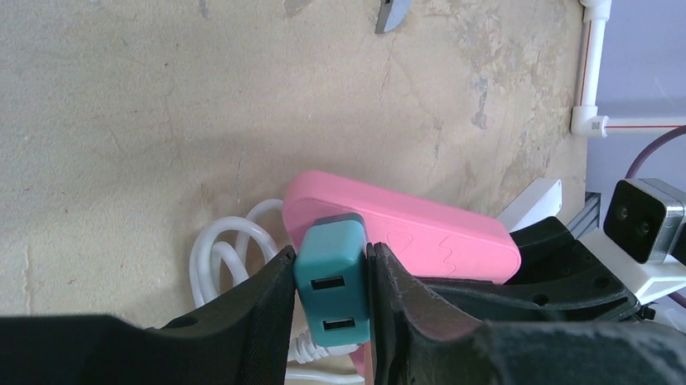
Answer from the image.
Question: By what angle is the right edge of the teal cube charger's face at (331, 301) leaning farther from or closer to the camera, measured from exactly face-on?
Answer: 2° closer.

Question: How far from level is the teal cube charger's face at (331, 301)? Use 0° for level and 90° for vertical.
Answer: 40°.

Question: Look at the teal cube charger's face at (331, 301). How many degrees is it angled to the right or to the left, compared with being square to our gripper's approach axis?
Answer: 1° right.

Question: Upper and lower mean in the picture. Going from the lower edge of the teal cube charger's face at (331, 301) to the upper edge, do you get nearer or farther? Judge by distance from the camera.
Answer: Nearer.

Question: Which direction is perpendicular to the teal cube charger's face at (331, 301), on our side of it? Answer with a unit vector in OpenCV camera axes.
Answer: [0.00, 0.37, -0.93]

